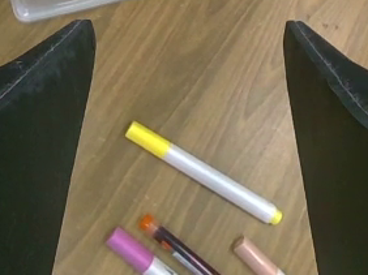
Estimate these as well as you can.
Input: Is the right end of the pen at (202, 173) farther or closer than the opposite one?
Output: Farther
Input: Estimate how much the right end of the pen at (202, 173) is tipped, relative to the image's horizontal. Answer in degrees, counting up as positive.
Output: -32
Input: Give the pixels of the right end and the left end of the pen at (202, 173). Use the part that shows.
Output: (280, 221) and (129, 127)
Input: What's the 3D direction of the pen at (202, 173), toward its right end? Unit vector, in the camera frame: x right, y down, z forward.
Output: x=0.85, y=0.51, z=0.13
